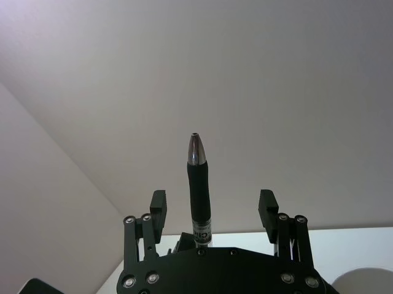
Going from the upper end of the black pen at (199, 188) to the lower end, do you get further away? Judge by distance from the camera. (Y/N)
Y
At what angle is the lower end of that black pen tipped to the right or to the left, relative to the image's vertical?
right by 4°
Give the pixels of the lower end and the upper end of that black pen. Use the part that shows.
(203, 246) and (195, 133)
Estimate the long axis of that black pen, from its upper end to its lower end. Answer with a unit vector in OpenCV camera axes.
[0.07, 0.96, 0.26]
